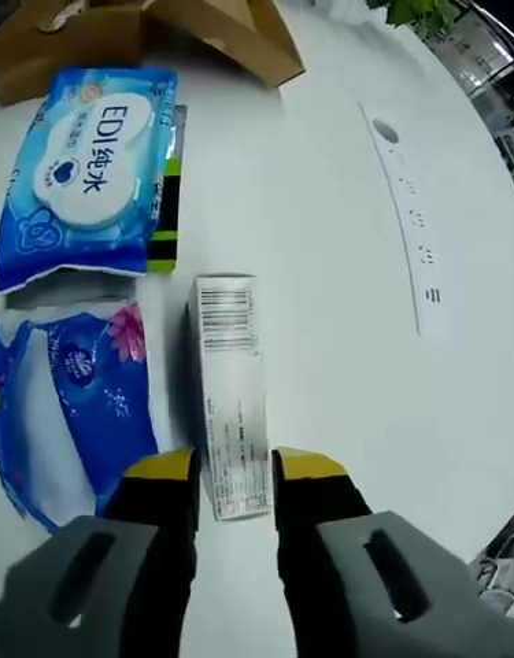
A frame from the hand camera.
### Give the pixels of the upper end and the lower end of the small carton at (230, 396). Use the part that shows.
(219, 274) and (243, 517)

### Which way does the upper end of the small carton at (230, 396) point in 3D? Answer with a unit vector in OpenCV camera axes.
x=-0.10, y=-0.99, z=0.06

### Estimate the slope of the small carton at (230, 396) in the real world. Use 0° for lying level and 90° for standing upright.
1 degree.

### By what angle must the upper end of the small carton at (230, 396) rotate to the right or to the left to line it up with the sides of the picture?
Turn it 6 degrees to the right.

